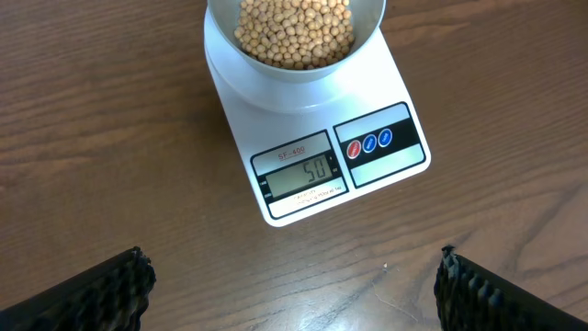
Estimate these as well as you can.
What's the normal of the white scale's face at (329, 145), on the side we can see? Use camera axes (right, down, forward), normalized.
[0.10, -0.06, -0.99]
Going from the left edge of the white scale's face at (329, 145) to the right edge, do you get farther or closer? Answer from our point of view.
Farther.
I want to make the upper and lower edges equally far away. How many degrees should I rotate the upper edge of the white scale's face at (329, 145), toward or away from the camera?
Turn it 7 degrees toward the camera.
